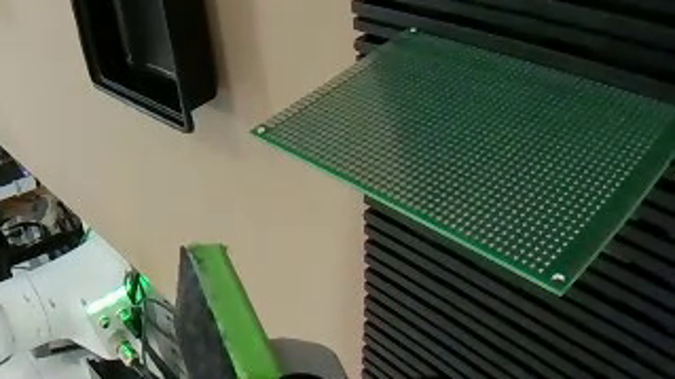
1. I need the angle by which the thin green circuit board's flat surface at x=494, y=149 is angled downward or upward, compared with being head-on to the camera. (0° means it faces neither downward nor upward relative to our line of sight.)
up by 55°
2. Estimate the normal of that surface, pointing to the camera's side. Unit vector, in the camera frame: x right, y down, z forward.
x=-0.15, y=-0.79, z=-0.60
